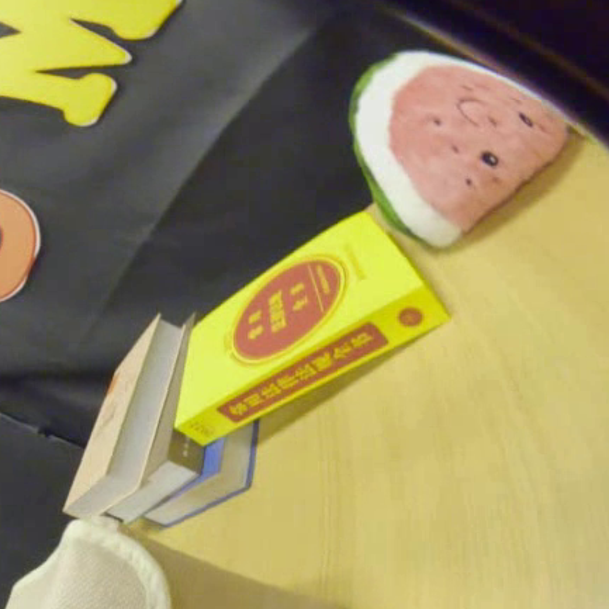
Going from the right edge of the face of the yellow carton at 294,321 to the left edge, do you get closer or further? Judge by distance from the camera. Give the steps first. Normal (right, down, forward): (-0.63, -0.62, -0.47)
Result: further
